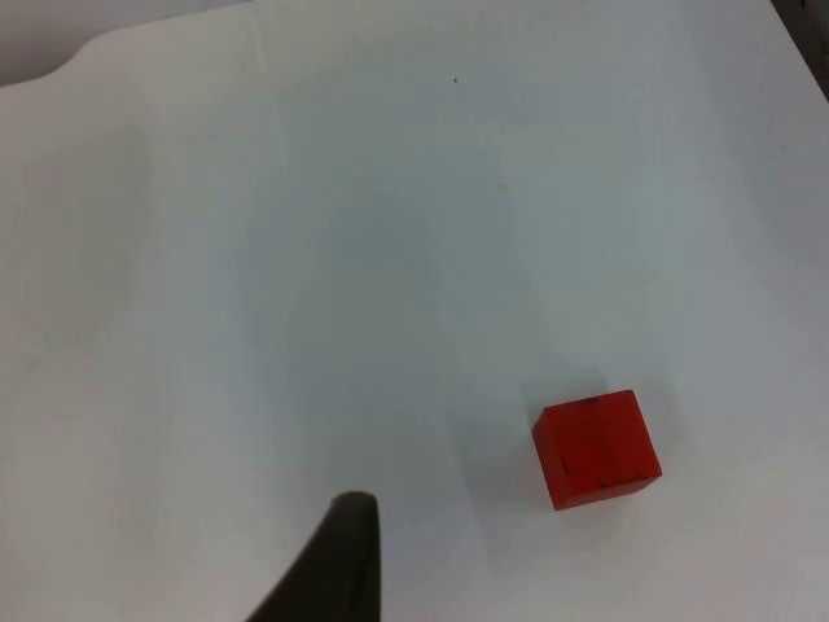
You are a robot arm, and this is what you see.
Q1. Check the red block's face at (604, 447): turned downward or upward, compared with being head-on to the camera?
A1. up

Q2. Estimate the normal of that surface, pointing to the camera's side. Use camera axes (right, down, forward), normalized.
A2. [-0.03, -0.42, -0.91]

